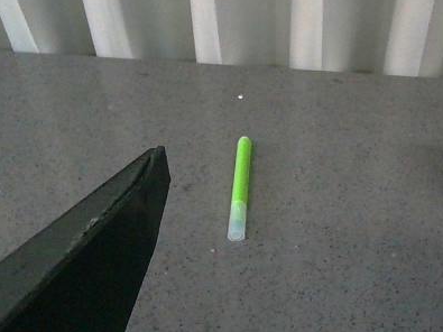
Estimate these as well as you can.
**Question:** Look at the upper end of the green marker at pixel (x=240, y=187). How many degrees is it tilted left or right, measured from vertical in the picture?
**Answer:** right by 5 deg

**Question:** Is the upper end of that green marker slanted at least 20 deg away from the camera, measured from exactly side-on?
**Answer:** yes

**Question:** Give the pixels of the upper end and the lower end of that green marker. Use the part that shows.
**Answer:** (x=245, y=137) and (x=236, y=240)

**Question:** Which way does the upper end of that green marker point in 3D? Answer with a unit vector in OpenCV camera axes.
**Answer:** [0.09, -0.71, 0.70]

